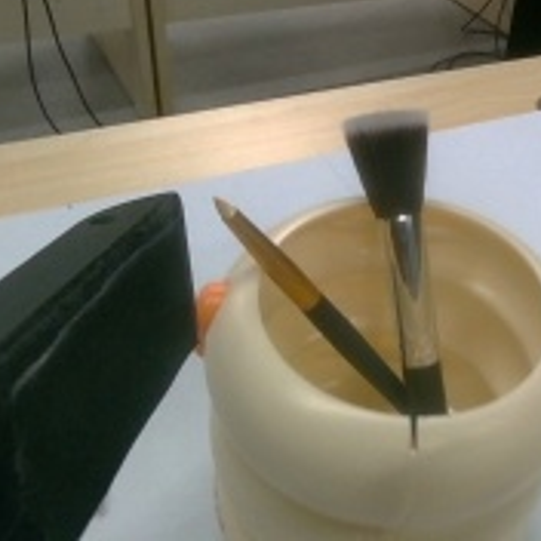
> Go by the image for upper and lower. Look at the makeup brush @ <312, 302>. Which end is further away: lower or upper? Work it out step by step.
Ends: lower <408, 405>; upper <216, 198>
Axis, upper to lower (right, down, forward): [0.64, 0.69, 0.33]
Result: Lower
